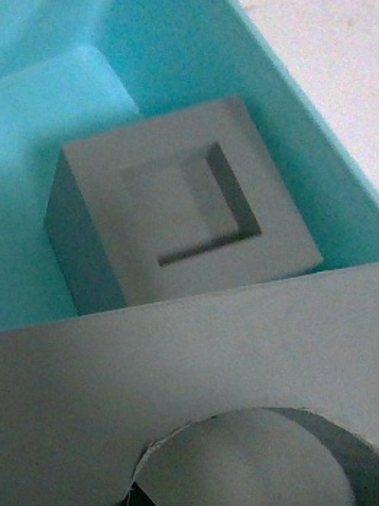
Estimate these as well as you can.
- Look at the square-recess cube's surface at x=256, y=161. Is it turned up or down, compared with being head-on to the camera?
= Up.
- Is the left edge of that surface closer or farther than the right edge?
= Closer.
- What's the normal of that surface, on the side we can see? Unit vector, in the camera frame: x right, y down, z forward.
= (0.28, -0.39, -0.88)
